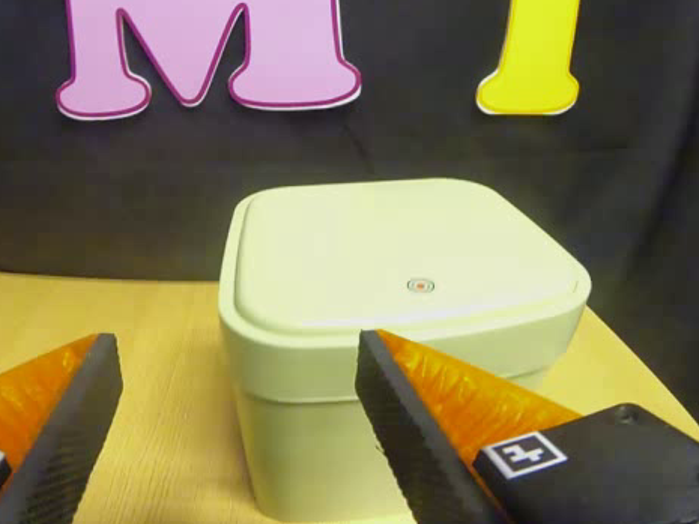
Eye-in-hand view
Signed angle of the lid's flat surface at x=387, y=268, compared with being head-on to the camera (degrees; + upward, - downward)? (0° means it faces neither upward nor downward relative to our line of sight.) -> 57
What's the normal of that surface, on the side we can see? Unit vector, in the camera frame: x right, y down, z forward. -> (0.03, -0.84, -0.54)
